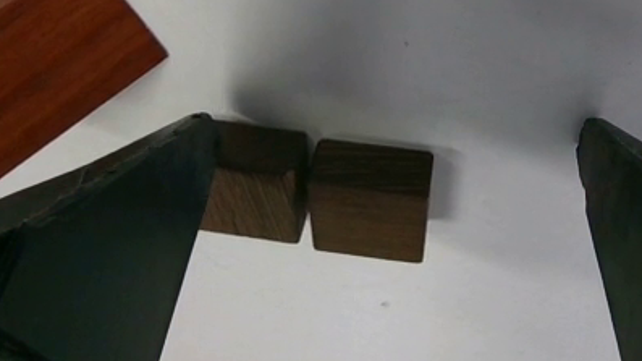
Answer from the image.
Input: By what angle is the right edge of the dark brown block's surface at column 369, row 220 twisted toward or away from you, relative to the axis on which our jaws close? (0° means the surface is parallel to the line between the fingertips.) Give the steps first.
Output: Normal (right, down, forward): [-0.21, 0.74, -0.63]
Line between the fingertips: [0.99, 0.02, -0.16]
Result: 5° toward me
